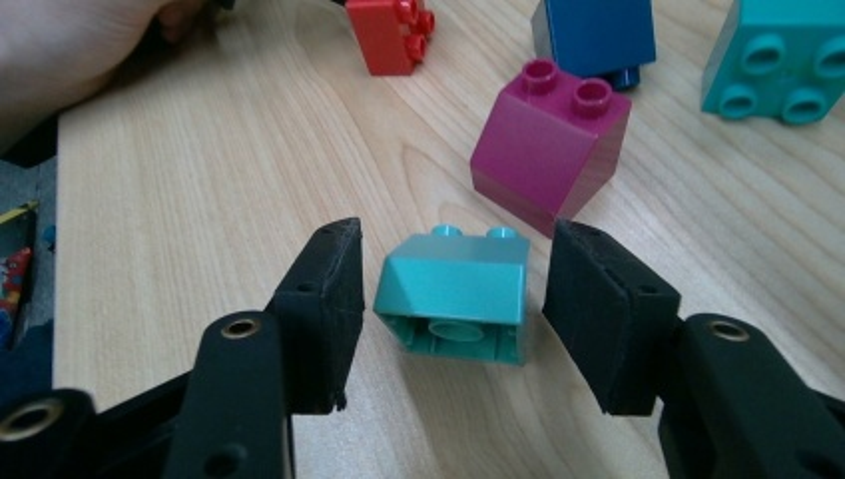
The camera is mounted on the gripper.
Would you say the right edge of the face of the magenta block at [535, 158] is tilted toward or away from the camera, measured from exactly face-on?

toward

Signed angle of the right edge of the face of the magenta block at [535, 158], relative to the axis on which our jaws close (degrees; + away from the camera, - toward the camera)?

-40

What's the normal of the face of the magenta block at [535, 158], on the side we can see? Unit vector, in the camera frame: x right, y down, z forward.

(-0.64, 0.19, -0.75)

